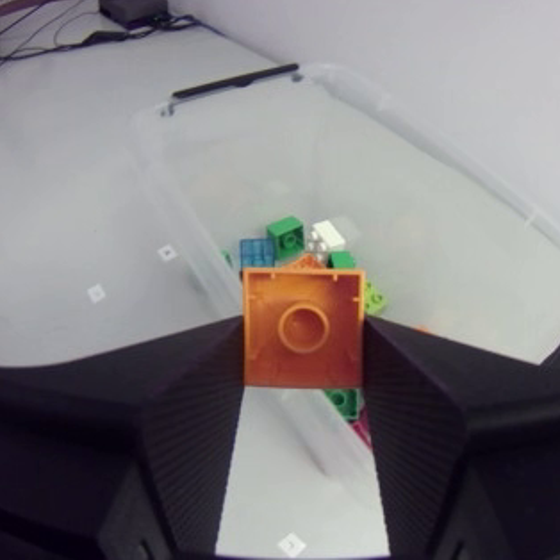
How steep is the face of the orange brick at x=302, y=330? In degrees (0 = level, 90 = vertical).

33 degrees

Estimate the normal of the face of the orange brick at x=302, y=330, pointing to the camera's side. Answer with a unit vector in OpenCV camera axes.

(-0.04, -0.05, -1.00)

